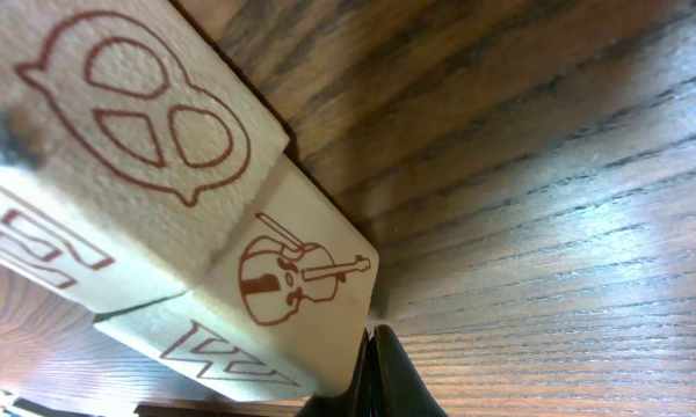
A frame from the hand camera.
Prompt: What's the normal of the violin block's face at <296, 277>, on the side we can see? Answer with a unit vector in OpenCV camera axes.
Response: [0.70, -0.26, -0.66]

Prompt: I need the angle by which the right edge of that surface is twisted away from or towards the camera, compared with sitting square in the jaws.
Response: Away by 47 deg

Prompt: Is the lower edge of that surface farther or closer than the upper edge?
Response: Closer

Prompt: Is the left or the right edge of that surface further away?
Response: Right

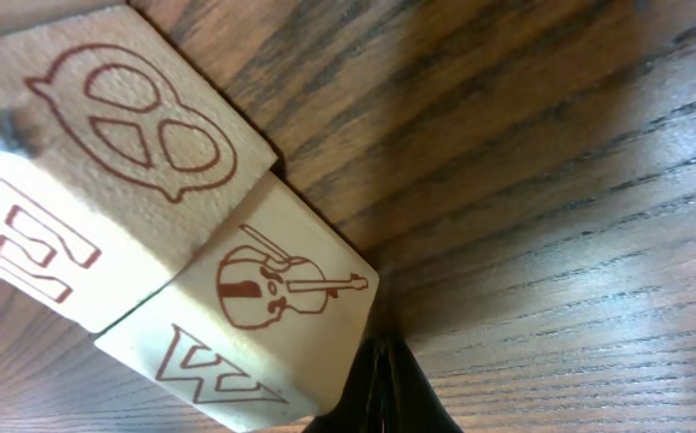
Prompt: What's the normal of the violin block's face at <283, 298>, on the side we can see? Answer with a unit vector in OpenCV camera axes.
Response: [0.67, -0.37, -0.65]

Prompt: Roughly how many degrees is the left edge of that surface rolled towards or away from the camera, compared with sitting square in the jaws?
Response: Towards by 46 deg

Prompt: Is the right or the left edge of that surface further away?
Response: Right

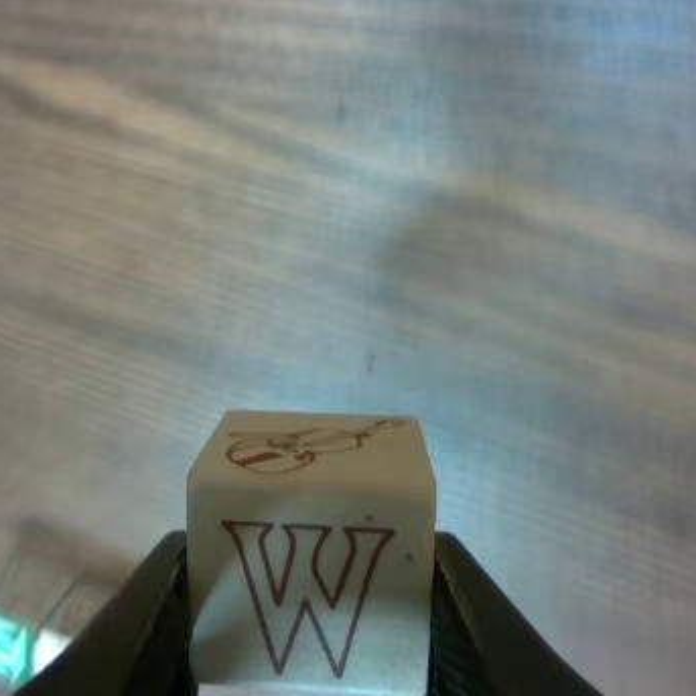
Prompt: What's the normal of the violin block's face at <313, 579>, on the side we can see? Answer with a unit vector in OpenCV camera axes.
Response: [0.01, 0.15, -0.99]

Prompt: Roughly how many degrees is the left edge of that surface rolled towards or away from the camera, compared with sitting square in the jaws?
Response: Away by 3 deg

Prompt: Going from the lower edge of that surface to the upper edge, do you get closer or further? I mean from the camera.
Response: Closer

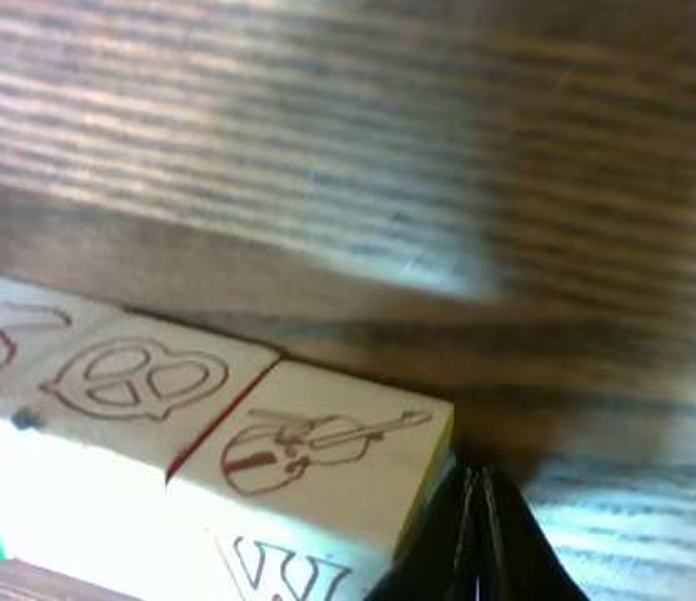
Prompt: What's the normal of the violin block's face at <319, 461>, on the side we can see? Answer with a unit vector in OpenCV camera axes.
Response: [0.04, -0.84, -0.54]

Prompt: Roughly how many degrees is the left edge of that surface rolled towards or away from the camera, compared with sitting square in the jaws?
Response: Towards by 9 deg

